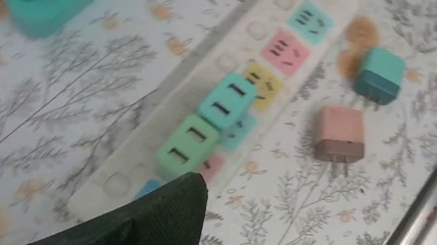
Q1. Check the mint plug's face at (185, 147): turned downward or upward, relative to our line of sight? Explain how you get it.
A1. Normal (right, down, forward): x=0.12, y=-0.28, z=-0.95
Result: up

